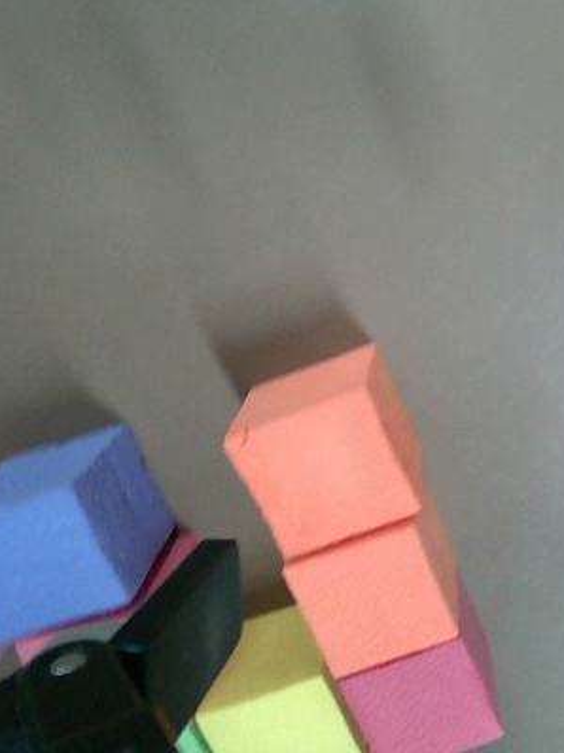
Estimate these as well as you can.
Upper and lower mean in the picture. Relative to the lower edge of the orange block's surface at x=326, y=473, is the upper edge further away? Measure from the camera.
nope
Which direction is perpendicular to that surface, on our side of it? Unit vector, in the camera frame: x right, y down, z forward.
[-0.15, 0.38, -0.91]
